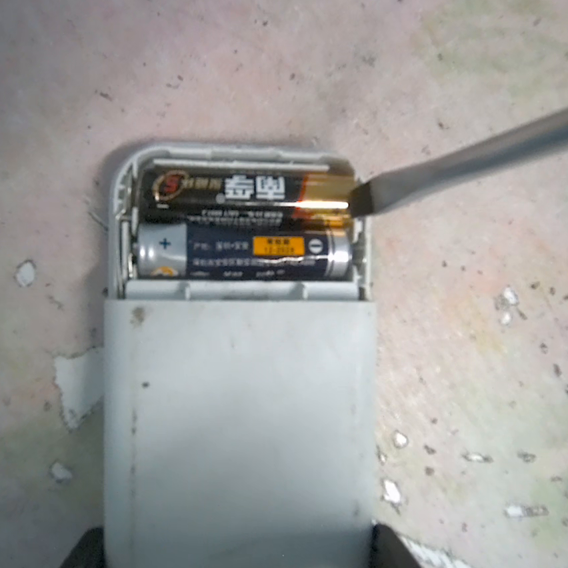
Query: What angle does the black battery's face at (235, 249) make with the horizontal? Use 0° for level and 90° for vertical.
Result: 2°
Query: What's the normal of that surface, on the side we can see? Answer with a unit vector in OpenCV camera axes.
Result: x=0.20, y=-0.04, z=-0.98
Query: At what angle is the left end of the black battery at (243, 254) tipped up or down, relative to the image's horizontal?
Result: 2° up
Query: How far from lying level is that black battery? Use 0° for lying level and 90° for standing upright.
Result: 1°
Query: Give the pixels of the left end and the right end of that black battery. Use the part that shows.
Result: (135, 250) and (351, 257)
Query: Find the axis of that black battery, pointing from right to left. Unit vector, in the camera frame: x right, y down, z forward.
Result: x=-0.98, y=-0.03, z=-0.20
